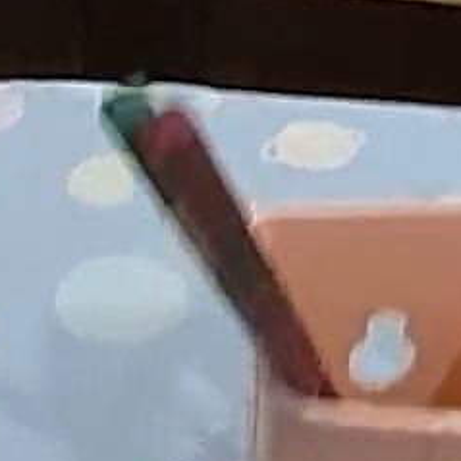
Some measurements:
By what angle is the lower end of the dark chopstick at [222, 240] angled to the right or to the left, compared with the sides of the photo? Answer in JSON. {"direction": "right", "degrees": 31}
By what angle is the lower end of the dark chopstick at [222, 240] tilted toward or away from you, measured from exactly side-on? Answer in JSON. {"direction": "away", "degrees": 52}
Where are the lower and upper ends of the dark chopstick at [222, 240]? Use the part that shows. [317, 398] and [128, 82]
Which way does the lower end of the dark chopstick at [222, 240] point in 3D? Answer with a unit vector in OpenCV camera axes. (0.32, 0.56, 0.77)
